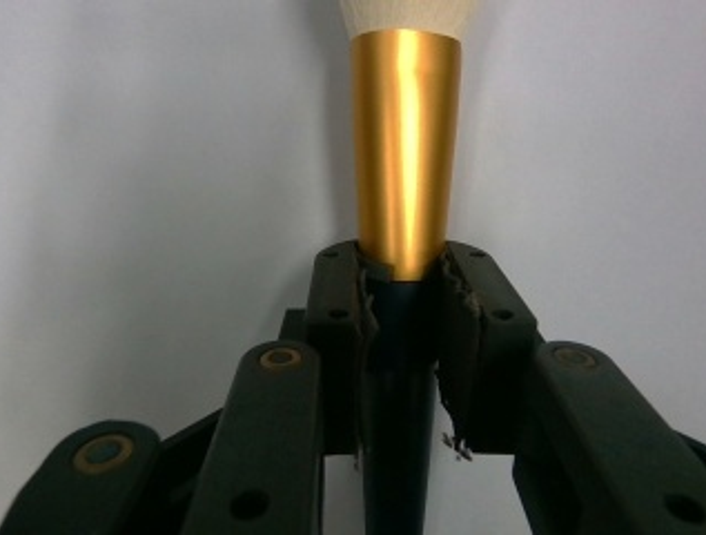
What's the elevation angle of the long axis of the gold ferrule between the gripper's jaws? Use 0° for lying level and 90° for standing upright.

10°

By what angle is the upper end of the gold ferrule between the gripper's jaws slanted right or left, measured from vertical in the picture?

2° right

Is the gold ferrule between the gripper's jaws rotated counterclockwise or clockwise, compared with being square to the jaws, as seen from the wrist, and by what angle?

0°

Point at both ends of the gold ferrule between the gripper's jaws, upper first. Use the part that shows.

<407, 29> and <400, 279>

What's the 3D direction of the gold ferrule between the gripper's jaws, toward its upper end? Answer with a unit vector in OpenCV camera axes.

x=0.00, y=-0.97, z=-0.26

